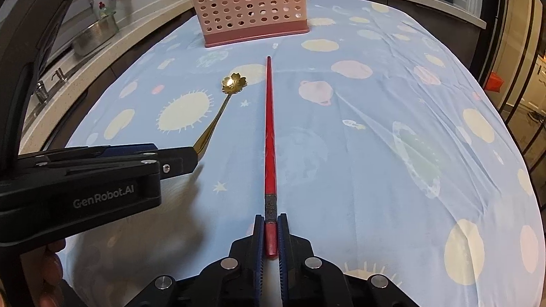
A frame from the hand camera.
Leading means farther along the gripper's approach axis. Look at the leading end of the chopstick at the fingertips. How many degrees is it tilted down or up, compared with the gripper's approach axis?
39 degrees up
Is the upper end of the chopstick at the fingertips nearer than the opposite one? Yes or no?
no
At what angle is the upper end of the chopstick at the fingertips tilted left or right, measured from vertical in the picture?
1 degree left
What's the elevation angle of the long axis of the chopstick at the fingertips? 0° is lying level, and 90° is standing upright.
1 degree
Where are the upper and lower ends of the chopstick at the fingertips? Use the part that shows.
x=269, y=56 and x=271, y=259
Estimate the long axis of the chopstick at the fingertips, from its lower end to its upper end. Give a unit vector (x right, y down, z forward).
[-0.02, -0.76, 0.65]
